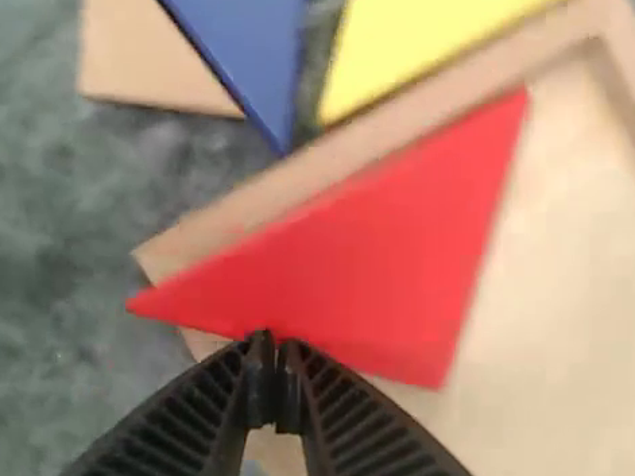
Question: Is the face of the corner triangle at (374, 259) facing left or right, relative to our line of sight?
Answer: right

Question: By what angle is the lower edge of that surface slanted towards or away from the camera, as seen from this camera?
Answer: away by 4 degrees

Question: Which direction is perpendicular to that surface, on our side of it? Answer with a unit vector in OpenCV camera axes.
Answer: x=0.16, y=0.04, z=-0.99

